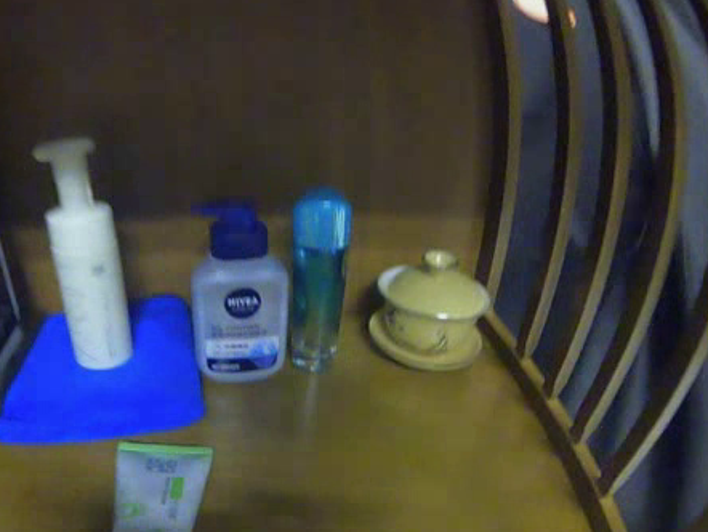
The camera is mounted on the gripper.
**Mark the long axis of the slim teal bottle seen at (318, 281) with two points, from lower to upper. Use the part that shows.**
(310, 372) and (321, 189)

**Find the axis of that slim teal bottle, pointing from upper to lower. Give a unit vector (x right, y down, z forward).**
(-0.09, 0.90, 0.42)

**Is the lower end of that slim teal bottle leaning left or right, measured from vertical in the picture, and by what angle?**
Left by 3 degrees.

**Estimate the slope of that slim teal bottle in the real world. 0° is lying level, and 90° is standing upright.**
88 degrees.

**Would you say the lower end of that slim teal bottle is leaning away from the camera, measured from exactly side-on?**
Yes.

